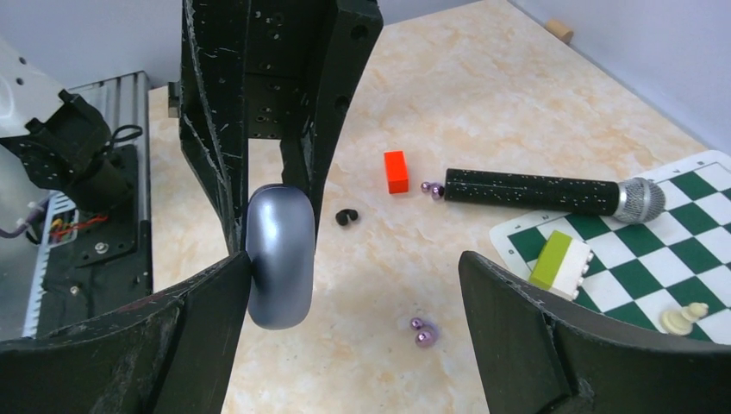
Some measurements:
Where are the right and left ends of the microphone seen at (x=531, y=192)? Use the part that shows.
(x=664, y=205) and (x=424, y=182)
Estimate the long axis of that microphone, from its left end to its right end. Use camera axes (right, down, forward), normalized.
[0.97, 0.11, -0.22]
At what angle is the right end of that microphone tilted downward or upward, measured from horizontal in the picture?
Down by 6°.
